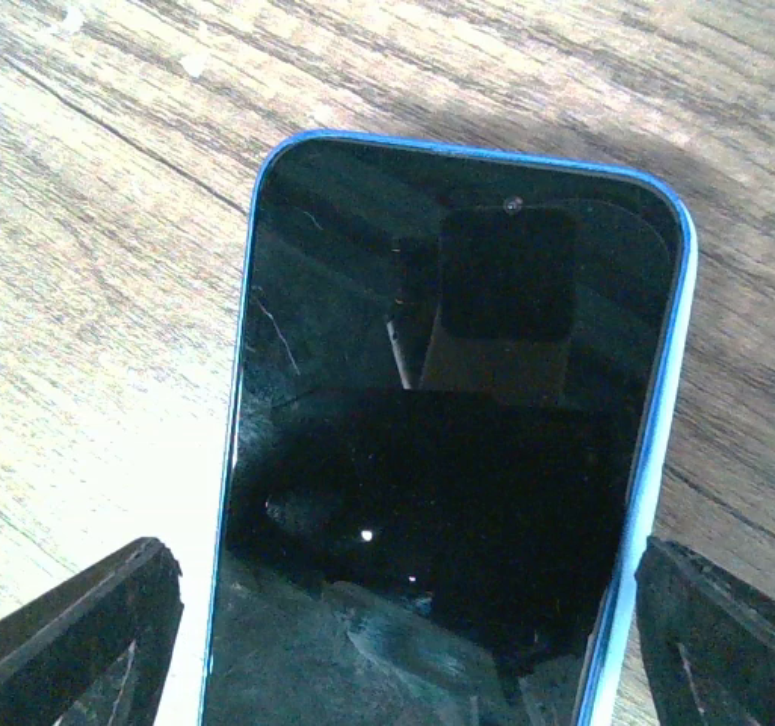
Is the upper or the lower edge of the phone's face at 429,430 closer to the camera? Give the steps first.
Normal (right, down, forward): [-0.16, 0.10, -0.98]
Result: Upper
